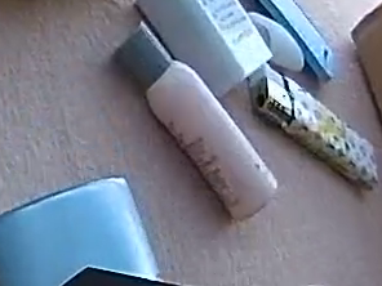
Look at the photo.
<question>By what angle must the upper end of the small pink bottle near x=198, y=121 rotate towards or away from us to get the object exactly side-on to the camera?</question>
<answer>turn it away from us by 5°</answer>
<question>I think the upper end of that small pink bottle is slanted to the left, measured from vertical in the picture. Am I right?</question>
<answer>yes</answer>
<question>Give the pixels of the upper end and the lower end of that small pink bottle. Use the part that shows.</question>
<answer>x=127, y=38 and x=263, y=208</answer>
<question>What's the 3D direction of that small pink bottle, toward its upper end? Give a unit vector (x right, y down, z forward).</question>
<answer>x=-0.66, y=-0.75, z=-0.09</answer>
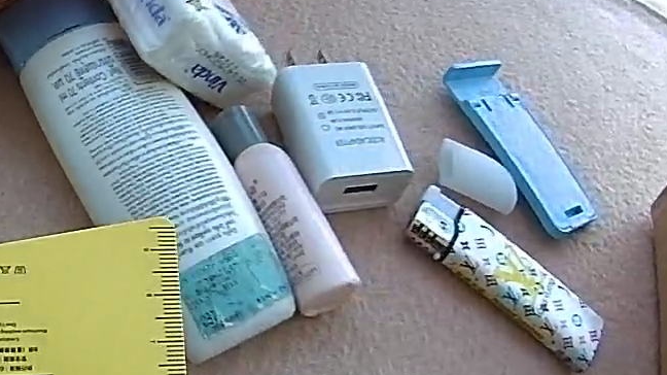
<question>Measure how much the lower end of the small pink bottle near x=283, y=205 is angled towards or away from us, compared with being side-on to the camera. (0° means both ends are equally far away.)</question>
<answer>towards us by 29°</answer>
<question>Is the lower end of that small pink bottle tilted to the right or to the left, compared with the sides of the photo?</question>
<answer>to the right</answer>
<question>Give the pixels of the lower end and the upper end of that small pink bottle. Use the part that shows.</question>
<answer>x=338, y=306 and x=225, y=107</answer>
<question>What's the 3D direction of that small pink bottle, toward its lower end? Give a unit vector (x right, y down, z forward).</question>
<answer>x=0.47, y=0.76, z=-0.45</answer>
